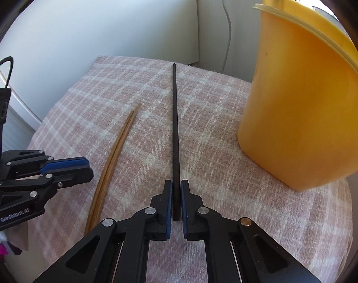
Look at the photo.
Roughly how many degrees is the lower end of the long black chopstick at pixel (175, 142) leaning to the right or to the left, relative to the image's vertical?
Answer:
To the right by 1°
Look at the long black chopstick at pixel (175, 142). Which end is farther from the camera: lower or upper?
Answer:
The upper end
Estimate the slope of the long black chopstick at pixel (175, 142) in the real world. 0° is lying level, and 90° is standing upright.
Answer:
0°
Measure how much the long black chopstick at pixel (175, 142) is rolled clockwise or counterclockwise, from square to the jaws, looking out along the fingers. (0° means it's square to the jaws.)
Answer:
Counterclockwise by 2°
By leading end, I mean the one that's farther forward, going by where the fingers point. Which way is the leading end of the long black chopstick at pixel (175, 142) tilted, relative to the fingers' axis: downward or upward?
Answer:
Upward
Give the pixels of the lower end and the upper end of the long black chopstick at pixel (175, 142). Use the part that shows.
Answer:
(177, 220) and (174, 63)
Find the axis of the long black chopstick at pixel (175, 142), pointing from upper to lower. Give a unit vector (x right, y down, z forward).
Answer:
x=0.03, y=0.87, z=-0.50
